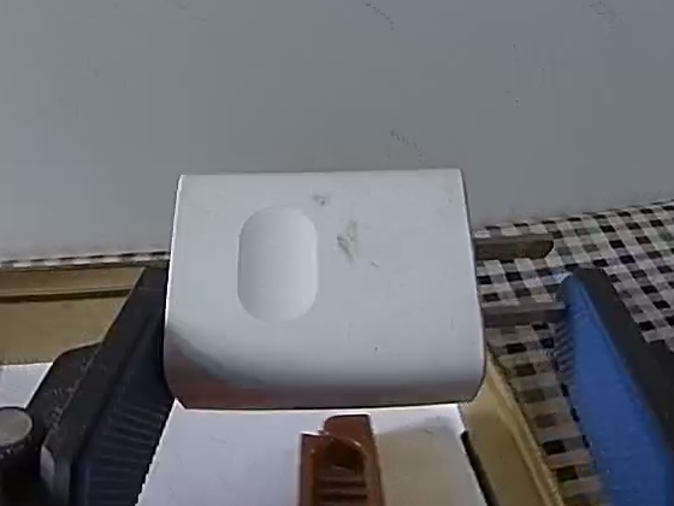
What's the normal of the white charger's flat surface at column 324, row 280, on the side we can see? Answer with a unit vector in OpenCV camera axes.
x=-0.04, y=-0.44, z=-0.90
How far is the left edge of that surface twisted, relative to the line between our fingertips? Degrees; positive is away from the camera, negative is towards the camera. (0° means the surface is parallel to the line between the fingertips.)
0
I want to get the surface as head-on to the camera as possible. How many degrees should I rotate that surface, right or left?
turn it 3° right
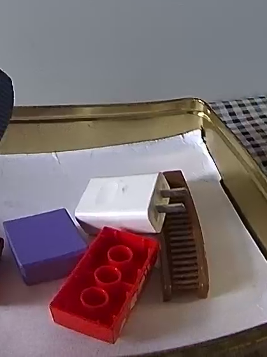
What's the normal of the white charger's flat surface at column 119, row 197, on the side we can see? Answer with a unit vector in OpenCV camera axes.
x=-0.35, y=-0.70, z=-0.63
